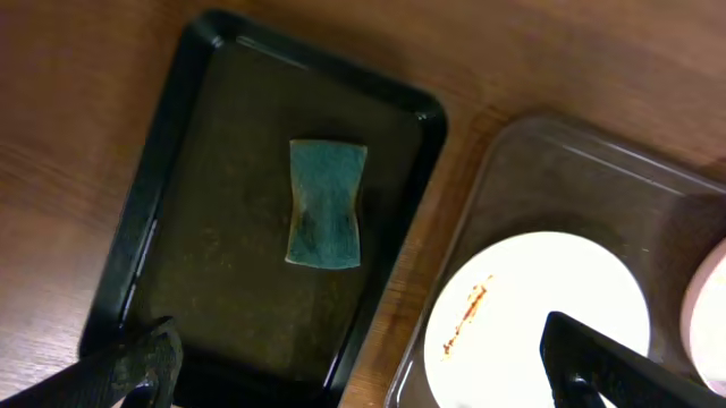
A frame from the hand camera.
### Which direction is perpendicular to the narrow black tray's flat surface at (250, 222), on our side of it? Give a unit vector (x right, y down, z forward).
x=0.07, y=0.10, z=-0.99

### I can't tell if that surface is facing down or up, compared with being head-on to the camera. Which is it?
down

